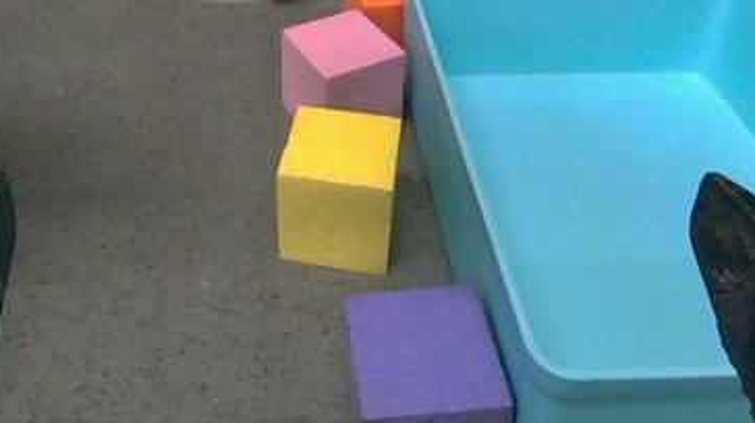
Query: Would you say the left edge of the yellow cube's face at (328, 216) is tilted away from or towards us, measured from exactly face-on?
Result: Away.
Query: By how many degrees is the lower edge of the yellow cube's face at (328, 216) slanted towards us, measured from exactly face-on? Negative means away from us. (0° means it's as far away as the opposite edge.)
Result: -46
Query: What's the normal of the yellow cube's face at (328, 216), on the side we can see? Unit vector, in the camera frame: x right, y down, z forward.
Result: x=-0.13, y=0.70, z=-0.70
